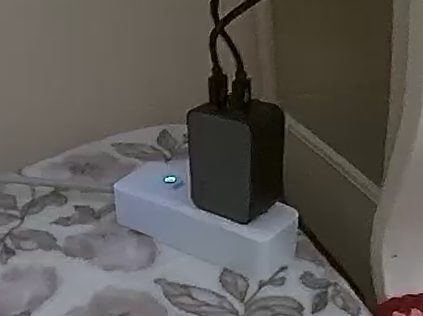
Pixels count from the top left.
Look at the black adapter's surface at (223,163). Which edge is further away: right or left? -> Left
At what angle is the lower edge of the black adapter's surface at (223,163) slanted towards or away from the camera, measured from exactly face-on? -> Away by 27 degrees
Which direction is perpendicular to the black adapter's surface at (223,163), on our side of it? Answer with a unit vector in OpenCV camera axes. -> [-0.51, 0.39, -0.77]
